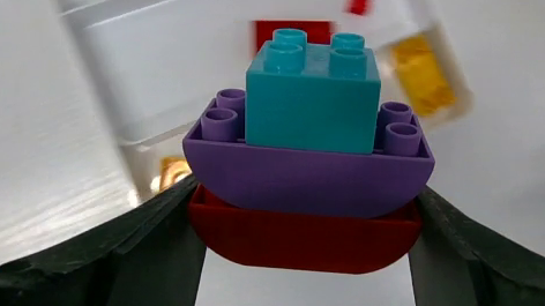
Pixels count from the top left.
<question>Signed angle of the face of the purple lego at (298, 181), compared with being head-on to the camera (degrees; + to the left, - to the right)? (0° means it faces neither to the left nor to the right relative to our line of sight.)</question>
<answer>7</answer>
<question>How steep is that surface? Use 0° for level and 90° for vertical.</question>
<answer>37 degrees</answer>
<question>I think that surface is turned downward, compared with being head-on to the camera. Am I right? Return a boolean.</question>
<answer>true</answer>
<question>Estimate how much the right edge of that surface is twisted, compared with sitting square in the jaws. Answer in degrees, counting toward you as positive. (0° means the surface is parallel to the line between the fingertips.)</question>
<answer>2</answer>
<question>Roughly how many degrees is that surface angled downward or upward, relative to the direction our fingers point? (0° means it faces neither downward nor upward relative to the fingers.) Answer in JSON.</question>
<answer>{"direction": "up", "degrees": 21}</answer>
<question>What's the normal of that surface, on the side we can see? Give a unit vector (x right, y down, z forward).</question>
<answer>[-0.15, 0.52, -0.84]</answer>
